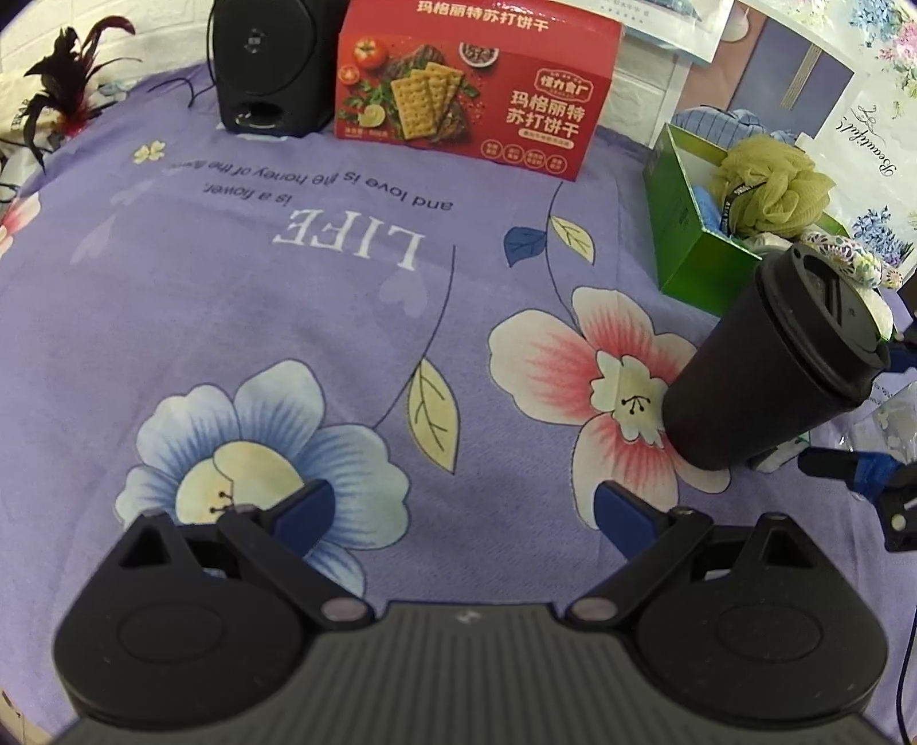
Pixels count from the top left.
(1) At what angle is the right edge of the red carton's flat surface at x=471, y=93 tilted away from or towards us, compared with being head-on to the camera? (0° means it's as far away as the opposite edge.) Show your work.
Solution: Normal (right, down, forward): x=-0.13, y=0.78, z=-0.61
Result: 7° towards
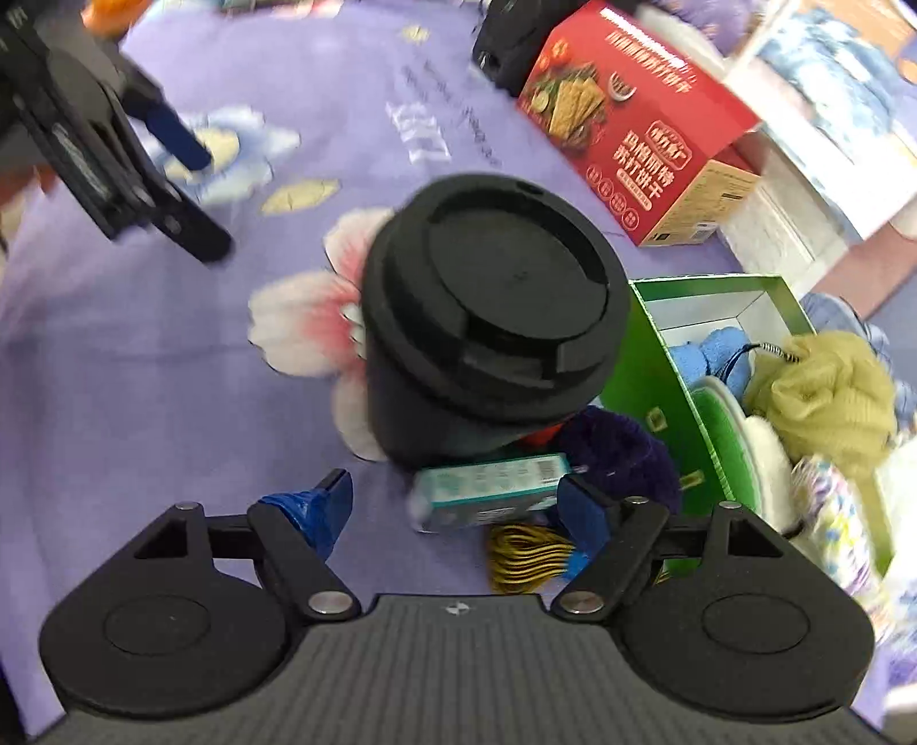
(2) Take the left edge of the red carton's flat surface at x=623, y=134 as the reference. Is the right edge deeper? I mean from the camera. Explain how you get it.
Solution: Normal (right, down, forward): x=-0.86, y=0.22, z=-0.47
Result: Nope
